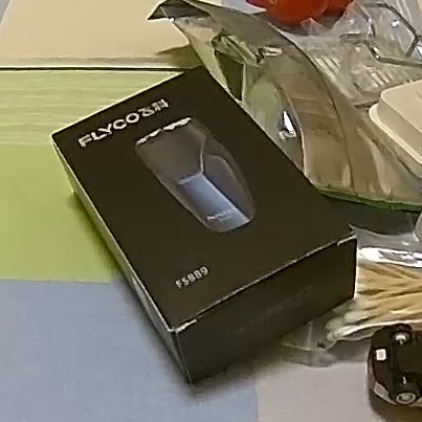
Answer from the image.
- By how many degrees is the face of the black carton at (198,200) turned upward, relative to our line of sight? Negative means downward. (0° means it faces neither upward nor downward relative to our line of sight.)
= 42
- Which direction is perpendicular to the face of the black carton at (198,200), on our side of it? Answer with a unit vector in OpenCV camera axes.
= x=-0.14, y=-0.65, z=-0.75
